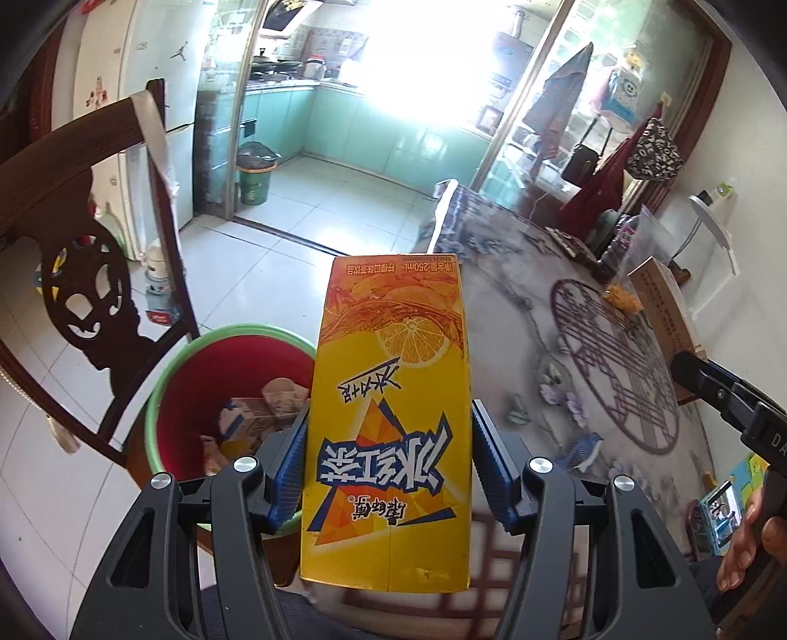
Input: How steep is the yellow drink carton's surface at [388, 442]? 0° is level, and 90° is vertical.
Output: 25 degrees
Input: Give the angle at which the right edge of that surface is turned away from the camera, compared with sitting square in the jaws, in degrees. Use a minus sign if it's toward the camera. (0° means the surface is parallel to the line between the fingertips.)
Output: -5
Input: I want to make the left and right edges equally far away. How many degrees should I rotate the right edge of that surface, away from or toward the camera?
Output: turn it away from the camera by 5 degrees
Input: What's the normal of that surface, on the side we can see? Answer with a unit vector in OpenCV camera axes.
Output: [-0.07, -0.51, -0.86]
